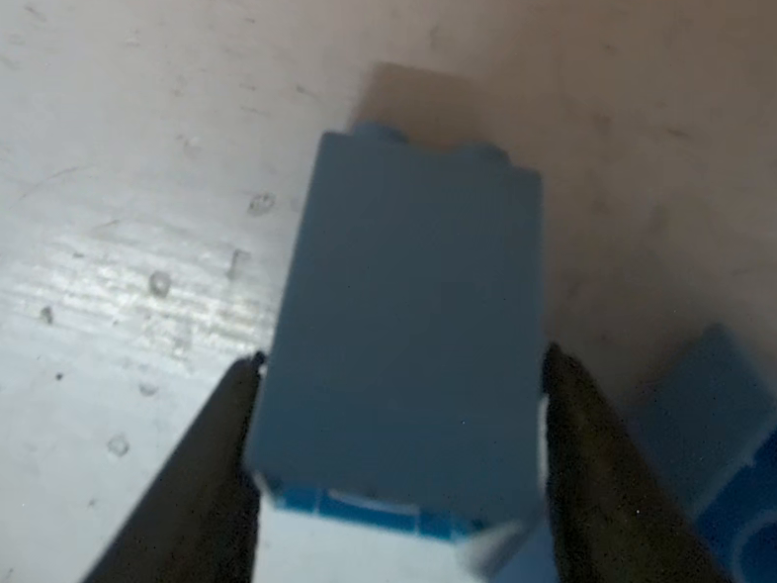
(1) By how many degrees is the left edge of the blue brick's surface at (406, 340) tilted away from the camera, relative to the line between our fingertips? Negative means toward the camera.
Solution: -12
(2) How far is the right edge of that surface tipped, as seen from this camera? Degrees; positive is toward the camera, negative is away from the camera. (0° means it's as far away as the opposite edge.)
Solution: -12
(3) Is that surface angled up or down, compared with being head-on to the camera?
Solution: up
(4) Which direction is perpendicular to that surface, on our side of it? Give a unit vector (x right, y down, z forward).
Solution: x=0.18, y=-0.26, z=-0.95
